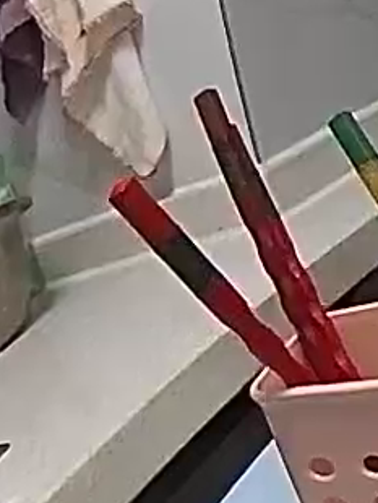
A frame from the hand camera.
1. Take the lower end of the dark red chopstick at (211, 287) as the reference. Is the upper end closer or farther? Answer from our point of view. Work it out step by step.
Ends: upper (115, 182); lower (310, 391)
Axis, lower to upper (right, down, forward): (-0.64, -0.66, -0.39)
Result: Closer.
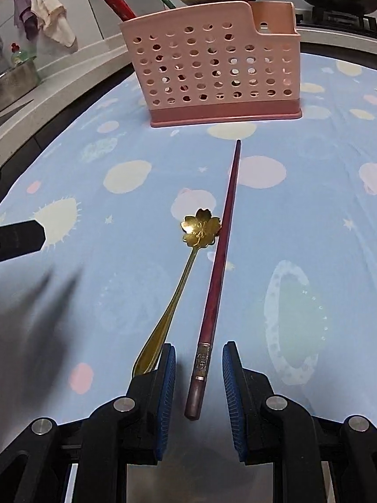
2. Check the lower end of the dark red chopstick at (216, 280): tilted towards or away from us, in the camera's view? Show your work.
Ends: lower (190, 420); upper (238, 139)
Axis, upper to lower (right, down, forward): (-0.20, 0.79, -0.58)
Result: Towards.
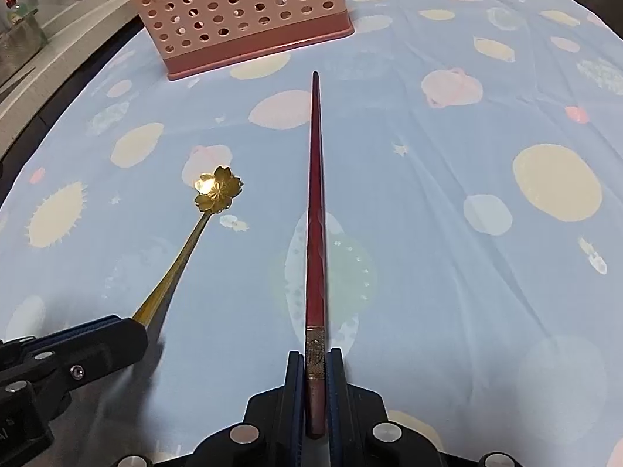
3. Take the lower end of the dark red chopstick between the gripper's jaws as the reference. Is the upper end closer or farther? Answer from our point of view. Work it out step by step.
Ends: upper (316, 71); lower (316, 439)
Axis, lower to upper (right, down, forward): (0.01, -0.77, 0.63)
Result: Farther.
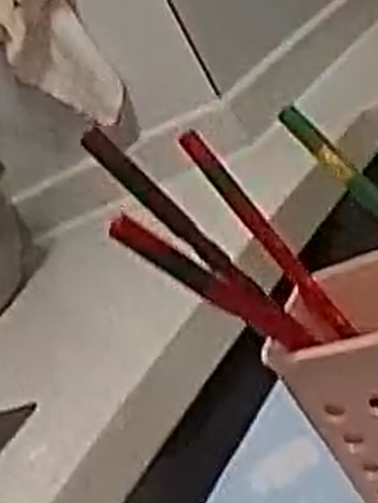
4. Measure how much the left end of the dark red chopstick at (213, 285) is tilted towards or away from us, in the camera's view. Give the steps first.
Ends: left (109, 222); right (317, 348)
Axis, right to left (right, down, forward): (-0.76, -0.46, -0.45)
Result: Towards by 30 deg.
